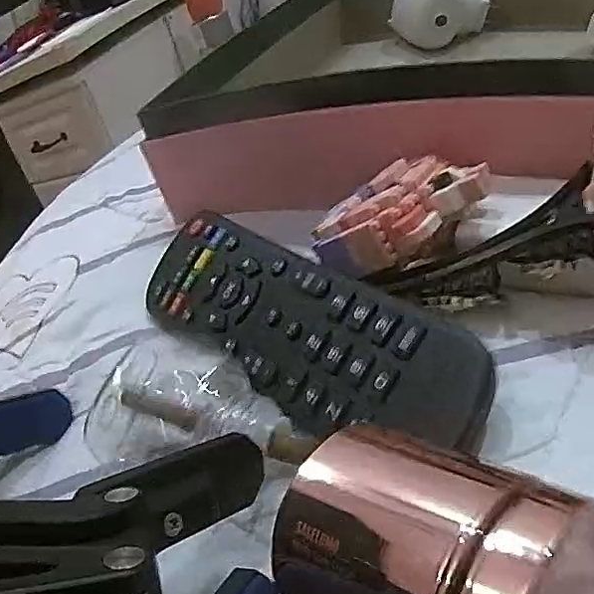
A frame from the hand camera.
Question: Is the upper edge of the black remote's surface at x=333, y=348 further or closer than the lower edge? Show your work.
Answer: Normal (right, down, forward): (-0.58, -0.49, -0.65)
Result: Further.

